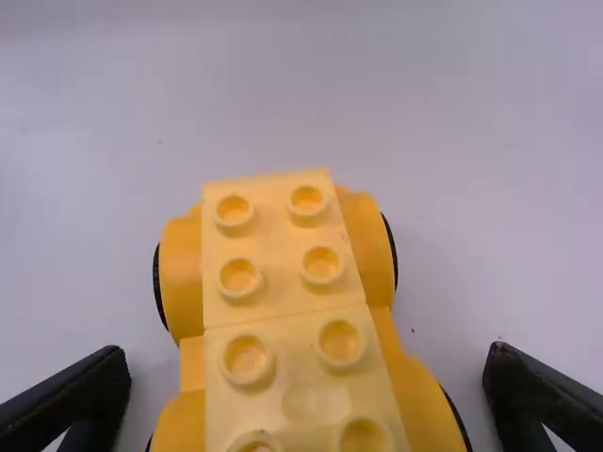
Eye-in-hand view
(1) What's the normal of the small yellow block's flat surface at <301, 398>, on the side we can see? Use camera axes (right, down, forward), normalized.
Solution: [-0.03, -0.59, -0.81]
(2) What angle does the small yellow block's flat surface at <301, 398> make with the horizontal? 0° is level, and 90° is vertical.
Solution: 1 degree
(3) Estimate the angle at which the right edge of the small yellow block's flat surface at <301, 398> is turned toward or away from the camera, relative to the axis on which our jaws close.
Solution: toward by 1 degree
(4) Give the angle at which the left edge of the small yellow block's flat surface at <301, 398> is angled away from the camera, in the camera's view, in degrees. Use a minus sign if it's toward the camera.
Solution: 2
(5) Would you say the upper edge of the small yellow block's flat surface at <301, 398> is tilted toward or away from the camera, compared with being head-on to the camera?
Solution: away
